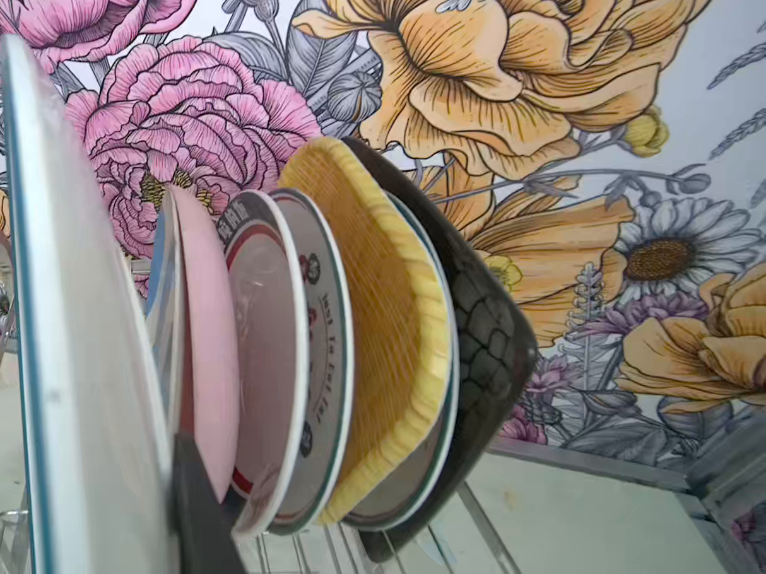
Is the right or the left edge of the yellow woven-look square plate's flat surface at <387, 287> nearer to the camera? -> right
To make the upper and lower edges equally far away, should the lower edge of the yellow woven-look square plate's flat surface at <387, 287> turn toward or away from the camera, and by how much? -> turn it 3° away from the camera
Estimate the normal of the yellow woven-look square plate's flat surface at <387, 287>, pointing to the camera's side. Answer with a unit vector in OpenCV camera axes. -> x=-0.84, y=-0.03, z=-0.55
